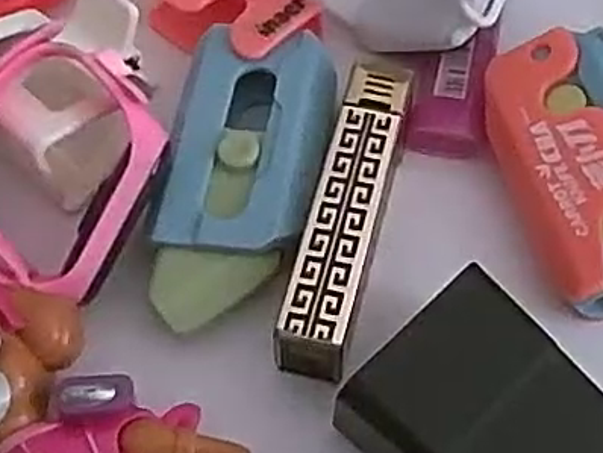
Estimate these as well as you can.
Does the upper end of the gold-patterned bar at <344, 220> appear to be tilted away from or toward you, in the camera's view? away
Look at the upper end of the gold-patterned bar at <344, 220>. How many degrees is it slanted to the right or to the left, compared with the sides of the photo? right by 15°
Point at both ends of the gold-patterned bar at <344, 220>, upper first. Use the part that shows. <386, 64> and <301, 376>
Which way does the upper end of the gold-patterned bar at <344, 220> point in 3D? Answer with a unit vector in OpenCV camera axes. x=0.25, y=-0.84, z=0.49
